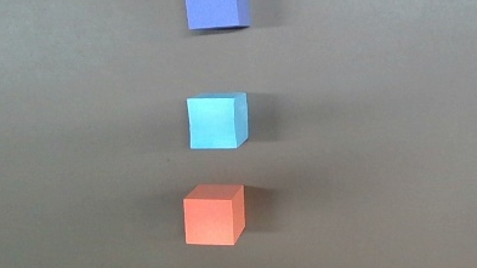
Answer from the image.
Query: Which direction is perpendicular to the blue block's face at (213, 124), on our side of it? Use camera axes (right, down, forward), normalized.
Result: [-0.26, 0.19, -0.95]
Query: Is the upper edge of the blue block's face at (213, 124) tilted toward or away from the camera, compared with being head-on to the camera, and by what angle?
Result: 10 degrees toward
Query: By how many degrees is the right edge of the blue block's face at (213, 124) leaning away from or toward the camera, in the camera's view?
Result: 18 degrees toward
